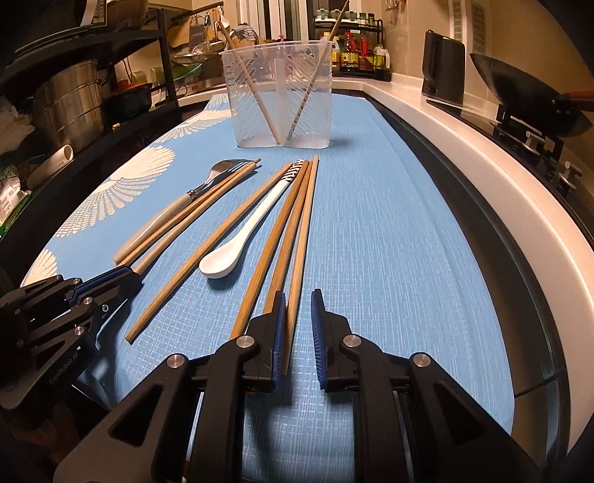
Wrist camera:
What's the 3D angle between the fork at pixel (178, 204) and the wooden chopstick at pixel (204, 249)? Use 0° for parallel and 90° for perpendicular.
5°.

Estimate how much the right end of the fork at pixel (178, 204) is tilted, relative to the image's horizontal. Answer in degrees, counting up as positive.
39

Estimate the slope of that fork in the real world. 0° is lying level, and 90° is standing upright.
1°.

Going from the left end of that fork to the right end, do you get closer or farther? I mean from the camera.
Farther.

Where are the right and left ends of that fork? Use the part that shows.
(248, 155) and (115, 262)

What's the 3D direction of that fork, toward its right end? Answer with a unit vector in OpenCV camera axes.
[0.50, -0.64, 0.58]

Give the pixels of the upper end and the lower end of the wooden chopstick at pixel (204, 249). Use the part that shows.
(291, 163) and (128, 341)

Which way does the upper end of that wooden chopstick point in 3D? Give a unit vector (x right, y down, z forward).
[0.43, -0.65, 0.63]

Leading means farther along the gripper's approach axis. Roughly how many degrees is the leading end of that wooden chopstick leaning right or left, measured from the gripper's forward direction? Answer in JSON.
{"direction": "right", "degrees": 29}

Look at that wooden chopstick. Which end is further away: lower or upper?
The upper end.

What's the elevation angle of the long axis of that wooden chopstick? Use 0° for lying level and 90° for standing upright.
0°.

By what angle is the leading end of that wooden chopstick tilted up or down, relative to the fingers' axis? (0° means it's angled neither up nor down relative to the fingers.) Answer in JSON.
{"direction": "up", "degrees": 32}

